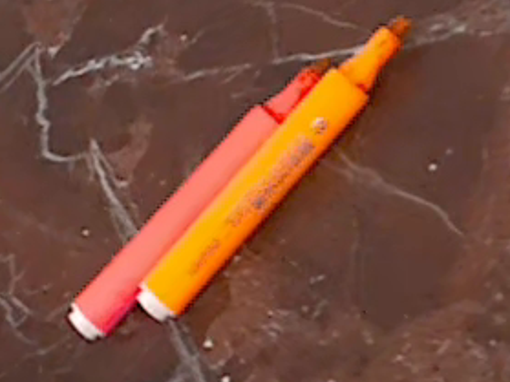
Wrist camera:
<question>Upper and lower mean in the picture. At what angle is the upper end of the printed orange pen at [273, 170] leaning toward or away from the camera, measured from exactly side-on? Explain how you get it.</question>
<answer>Ends: upper [406, 20]; lower [148, 312]
Axis, lower to upper (right, down, forward): x=0.67, y=-0.75, z=-0.02
Result: 0°.</answer>
